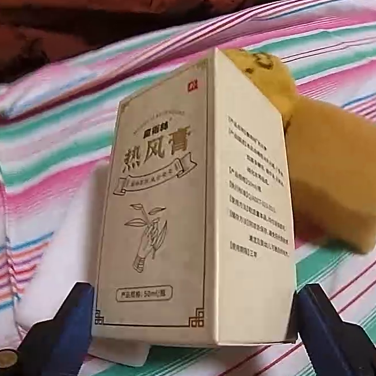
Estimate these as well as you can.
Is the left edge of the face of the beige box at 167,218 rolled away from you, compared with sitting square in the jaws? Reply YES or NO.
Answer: YES
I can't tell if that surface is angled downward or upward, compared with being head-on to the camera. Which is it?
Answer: up
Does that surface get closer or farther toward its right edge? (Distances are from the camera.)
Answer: closer
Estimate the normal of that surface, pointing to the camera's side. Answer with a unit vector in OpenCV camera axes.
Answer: [-0.60, -0.36, -0.72]
